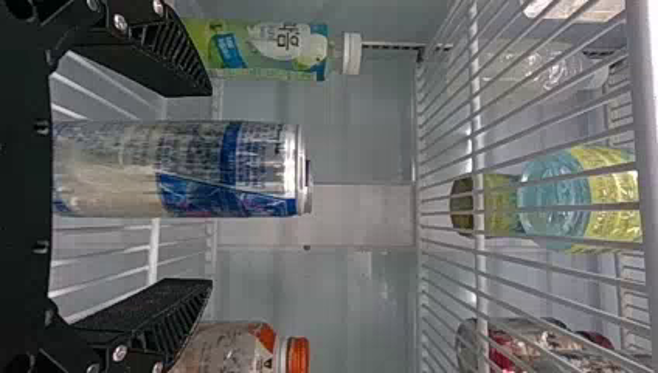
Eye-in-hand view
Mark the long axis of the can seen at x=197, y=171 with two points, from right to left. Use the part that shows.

x=310, y=168 and x=52, y=175

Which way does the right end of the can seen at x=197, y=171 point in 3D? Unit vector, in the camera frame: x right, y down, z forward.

(1.00, -0.02, 0.01)

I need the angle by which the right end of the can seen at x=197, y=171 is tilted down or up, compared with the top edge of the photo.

up by 1 deg

